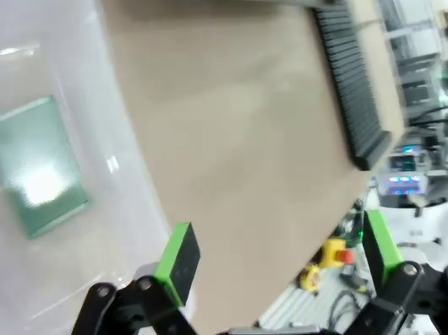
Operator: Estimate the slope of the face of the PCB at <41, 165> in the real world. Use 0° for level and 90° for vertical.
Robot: 1 deg.
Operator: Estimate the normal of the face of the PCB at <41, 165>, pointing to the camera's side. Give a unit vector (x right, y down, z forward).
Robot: (0.63, -0.02, -0.78)
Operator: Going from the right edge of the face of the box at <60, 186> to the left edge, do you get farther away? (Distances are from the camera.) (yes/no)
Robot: No.
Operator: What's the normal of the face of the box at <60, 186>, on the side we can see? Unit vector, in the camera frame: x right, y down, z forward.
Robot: (0.63, -0.02, -0.78)
